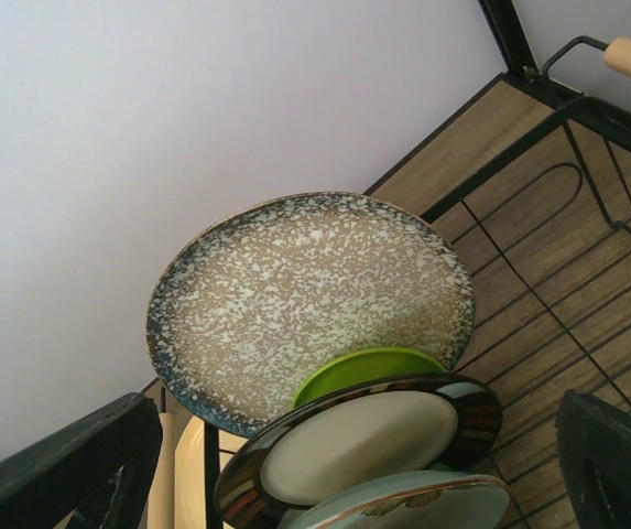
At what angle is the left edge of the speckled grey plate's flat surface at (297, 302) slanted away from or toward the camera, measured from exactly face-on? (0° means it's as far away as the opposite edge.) 6° toward.
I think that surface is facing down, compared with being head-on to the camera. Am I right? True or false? True.
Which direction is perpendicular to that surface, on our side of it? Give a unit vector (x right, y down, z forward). x=0.12, y=0.55, z=-0.83
